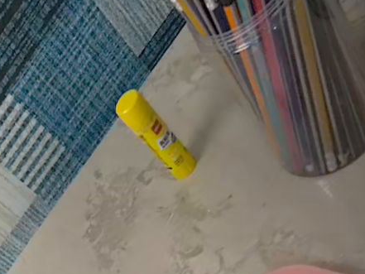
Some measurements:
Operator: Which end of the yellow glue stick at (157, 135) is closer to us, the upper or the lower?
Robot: upper
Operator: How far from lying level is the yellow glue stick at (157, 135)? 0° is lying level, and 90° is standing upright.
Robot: 89 degrees
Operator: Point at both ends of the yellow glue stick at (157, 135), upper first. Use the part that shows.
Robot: (122, 95) and (190, 174)
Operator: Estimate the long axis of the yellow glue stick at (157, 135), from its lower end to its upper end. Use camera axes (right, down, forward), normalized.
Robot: x=-0.55, y=-0.60, z=-0.57
